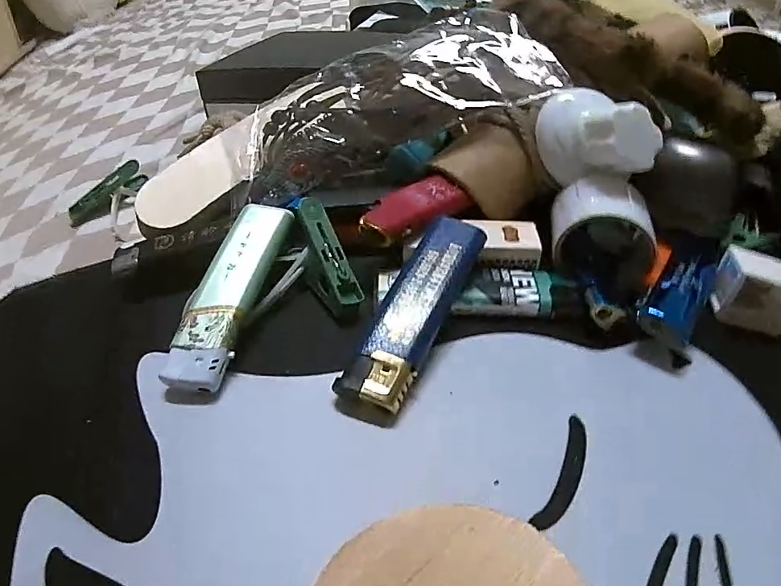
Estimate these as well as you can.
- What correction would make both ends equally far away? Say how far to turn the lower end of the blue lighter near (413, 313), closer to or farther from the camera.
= turn it farther from the camera by 32°
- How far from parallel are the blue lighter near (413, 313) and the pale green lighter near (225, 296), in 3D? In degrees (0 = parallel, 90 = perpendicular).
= 9°
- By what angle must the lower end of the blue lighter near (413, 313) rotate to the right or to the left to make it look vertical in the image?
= turn it right by 28°
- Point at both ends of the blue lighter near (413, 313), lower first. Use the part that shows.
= (364, 409) and (464, 219)
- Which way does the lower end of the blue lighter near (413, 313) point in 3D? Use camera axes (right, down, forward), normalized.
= [-0.41, 0.75, -0.52]
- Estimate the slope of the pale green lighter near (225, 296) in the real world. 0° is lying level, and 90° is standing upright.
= 13°
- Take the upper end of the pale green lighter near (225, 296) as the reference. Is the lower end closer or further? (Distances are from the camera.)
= closer
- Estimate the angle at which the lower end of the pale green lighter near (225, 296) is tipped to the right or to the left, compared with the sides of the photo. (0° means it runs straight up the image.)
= left by 25°
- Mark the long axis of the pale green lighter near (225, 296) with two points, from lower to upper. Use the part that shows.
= (184, 393) and (274, 203)
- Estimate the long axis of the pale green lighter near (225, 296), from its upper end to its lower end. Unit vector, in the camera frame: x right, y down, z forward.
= [-0.26, 0.80, -0.55]
